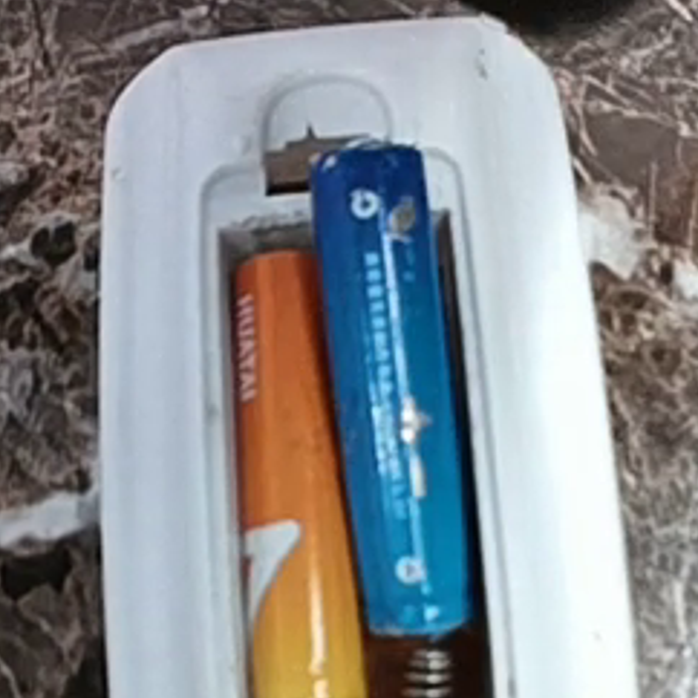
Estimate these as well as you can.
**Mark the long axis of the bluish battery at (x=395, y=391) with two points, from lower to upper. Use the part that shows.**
(x=426, y=640) and (x=364, y=142)

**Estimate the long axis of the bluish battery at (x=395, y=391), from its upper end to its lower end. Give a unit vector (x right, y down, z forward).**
x=0.11, y=0.97, z=-0.23

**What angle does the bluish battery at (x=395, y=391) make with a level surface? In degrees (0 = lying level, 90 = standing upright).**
8 degrees

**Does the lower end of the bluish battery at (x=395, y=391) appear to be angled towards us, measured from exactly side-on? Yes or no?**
Yes

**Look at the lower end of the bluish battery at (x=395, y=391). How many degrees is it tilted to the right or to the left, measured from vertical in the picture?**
Right by 7 degrees

